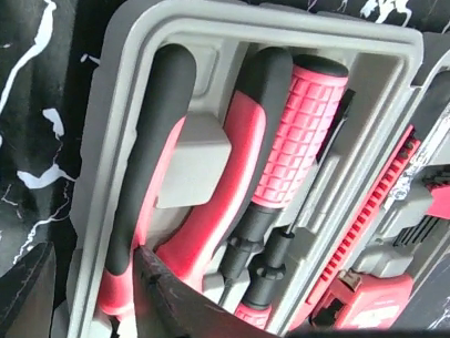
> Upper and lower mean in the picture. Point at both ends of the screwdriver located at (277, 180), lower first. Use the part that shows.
(223, 286) and (336, 61)
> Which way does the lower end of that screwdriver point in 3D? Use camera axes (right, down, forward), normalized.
[-0.33, 0.83, 0.45]
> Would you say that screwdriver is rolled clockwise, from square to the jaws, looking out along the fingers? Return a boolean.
true
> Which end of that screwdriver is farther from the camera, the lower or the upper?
the lower end
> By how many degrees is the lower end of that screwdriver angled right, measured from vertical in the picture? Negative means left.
-27
